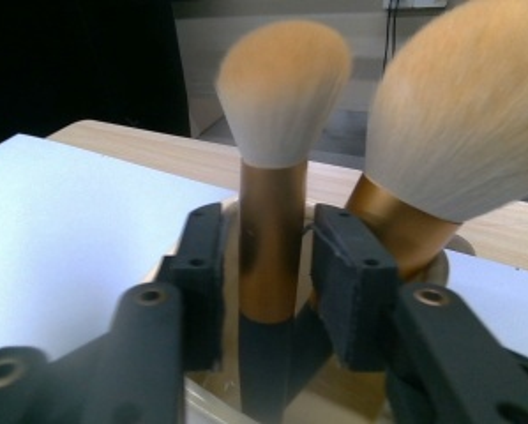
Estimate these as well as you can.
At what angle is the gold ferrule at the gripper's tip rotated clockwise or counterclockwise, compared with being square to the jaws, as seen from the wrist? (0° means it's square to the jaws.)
clockwise by 2°
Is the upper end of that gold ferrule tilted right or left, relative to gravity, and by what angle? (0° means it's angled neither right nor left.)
right by 12°
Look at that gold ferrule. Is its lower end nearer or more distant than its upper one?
more distant
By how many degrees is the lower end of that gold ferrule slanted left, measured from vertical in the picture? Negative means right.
4
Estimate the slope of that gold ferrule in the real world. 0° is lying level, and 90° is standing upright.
62°
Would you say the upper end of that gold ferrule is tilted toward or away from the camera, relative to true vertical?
away
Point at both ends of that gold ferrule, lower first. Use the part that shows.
x=265, y=321 and x=277, y=161
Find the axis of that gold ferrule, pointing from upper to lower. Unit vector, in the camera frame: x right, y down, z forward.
(-0.06, 0.98, 0.20)
